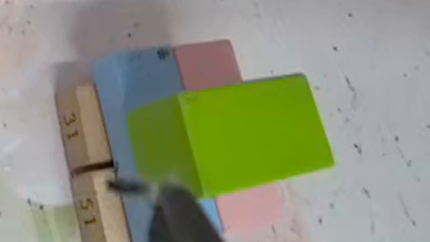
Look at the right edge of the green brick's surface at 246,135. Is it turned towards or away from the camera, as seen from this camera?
Away from the camera
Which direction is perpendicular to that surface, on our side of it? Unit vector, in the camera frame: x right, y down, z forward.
x=0.65, y=-0.21, z=-0.73
